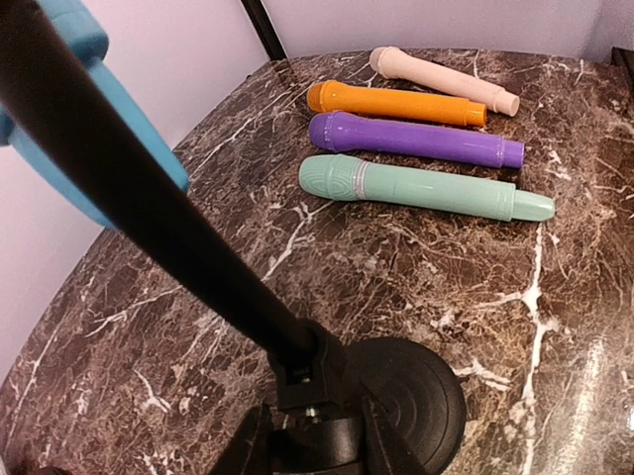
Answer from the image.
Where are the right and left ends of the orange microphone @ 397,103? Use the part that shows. 485,117 and 307,95
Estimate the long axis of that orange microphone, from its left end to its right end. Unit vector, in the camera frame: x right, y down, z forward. (0.82, 0.28, -0.51)
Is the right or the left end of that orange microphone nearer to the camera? Right.
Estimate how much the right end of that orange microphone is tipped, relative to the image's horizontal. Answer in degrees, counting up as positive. -7
